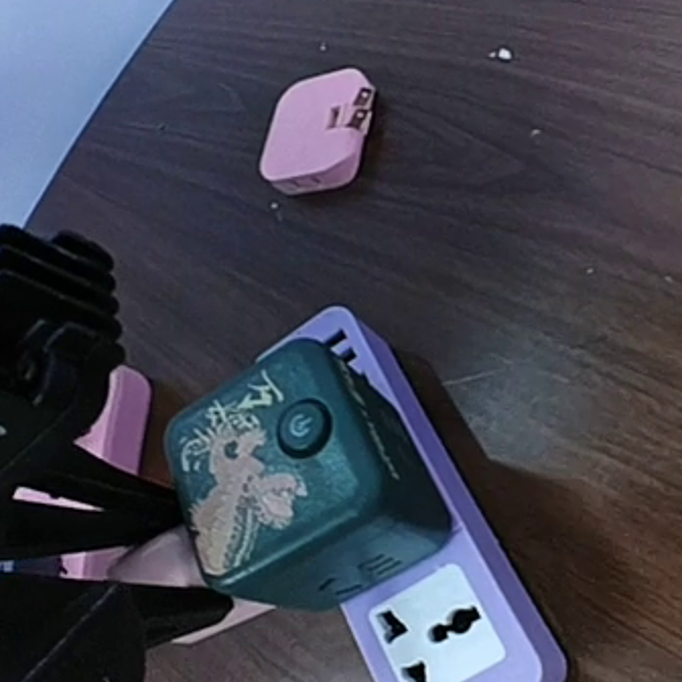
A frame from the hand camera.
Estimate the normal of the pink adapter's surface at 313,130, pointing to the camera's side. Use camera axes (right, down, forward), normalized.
x=-0.54, y=-0.32, z=-0.78
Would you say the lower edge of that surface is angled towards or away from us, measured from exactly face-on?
towards us
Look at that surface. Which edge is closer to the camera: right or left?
the right edge
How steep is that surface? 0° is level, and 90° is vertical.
1°
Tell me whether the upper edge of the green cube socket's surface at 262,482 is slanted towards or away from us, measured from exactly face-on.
away from us
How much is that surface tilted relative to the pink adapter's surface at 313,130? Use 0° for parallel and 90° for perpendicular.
8°
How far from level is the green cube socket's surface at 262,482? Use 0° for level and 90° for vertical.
9°
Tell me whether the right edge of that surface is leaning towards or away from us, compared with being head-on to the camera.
towards us
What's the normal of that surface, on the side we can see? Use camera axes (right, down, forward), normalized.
x=-0.42, y=-0.36, z=-0.84
